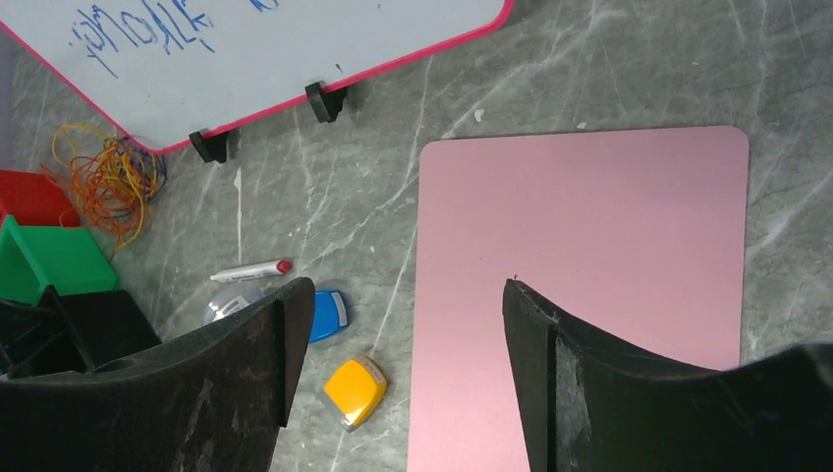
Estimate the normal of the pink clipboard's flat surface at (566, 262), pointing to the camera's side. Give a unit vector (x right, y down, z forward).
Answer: (-0.45, -0.01, -0.89)
